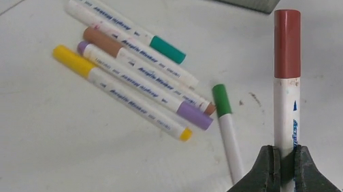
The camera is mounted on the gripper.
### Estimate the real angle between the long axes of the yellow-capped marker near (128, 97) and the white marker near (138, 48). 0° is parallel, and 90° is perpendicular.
3°

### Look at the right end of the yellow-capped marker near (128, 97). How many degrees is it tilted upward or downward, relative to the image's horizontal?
down by 33°

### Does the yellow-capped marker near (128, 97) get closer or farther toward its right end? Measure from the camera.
closer

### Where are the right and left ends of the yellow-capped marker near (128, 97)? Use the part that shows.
(189, 137) and (54, 48)

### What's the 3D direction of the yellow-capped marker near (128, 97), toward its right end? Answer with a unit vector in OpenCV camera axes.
[0.80, 0.57, -0.18]

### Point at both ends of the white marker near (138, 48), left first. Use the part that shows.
(66, 3) and (196, 85)

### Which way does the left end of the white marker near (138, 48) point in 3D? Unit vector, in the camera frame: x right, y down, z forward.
[-0.83, -0.53, 0.16]

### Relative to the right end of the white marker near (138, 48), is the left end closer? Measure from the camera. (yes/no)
no

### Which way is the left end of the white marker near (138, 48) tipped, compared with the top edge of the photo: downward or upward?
up

